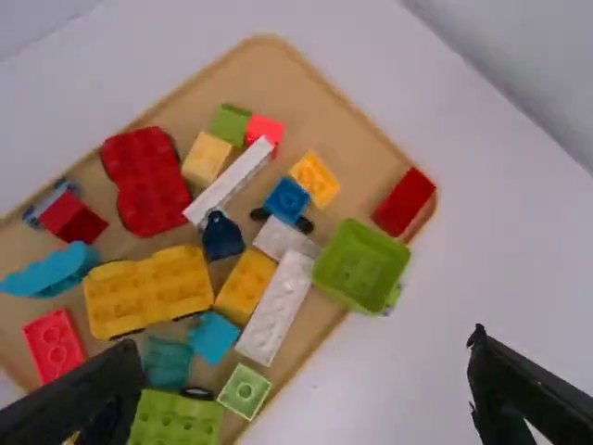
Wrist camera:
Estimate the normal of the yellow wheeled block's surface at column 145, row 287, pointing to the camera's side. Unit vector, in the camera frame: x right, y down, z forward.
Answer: [0.17, -0.21, -0.96]
